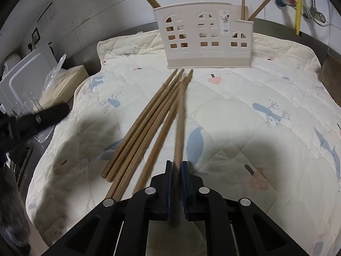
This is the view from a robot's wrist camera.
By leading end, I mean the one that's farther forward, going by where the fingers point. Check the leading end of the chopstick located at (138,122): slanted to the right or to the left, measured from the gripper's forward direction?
right
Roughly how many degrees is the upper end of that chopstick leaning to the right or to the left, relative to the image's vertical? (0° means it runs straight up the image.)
right by 35°
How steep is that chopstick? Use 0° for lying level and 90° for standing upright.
1°
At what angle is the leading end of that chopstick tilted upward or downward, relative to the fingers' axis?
up by 38°
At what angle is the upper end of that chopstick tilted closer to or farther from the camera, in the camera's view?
farther by 39°
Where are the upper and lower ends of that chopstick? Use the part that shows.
(178,69) and (103,178)
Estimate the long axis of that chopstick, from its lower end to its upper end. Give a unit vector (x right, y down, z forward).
[0.37, -0.73, 0.57]
